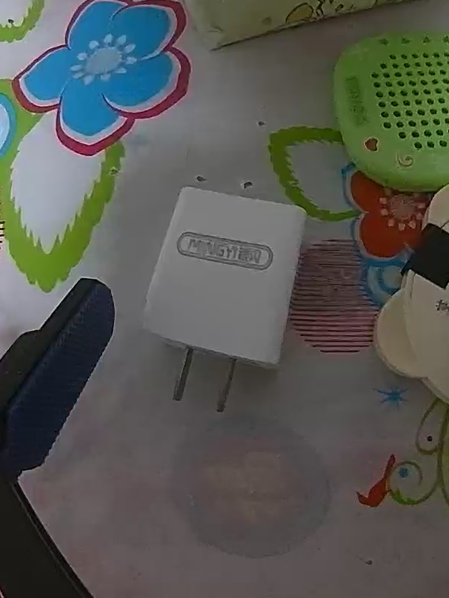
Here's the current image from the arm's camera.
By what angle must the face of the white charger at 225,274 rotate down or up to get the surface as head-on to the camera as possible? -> Turn it 16° down
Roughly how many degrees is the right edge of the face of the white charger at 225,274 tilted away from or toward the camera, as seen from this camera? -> 9° toward
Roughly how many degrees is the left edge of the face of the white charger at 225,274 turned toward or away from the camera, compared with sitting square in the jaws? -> 1° away
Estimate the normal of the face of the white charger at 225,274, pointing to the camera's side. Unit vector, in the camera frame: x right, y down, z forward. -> (-0.16, -0.22, -0.96)
